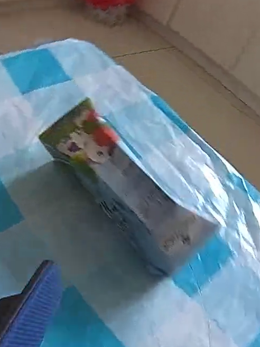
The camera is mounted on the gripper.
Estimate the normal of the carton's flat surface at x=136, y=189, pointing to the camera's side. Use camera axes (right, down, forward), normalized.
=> (-0.19, -0.20, -0.96)
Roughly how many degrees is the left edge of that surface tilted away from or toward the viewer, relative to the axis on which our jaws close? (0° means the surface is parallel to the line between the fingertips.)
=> 4° away
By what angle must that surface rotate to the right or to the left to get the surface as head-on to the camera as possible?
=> turn it 10° right
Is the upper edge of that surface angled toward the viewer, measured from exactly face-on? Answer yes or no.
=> no
